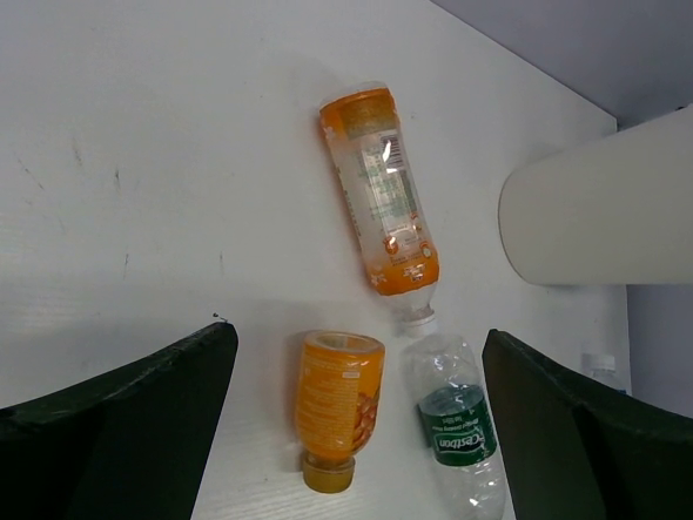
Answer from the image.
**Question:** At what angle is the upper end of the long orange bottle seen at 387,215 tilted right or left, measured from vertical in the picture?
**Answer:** Left by 17 degrees

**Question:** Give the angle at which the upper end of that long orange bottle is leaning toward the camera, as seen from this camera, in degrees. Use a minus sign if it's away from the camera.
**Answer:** 4

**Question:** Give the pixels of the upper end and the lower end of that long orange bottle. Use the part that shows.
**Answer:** 349,88 and 423,333

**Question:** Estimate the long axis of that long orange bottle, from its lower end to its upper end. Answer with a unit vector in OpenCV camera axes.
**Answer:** x=-0.31, y=-0.94, z=-0.13

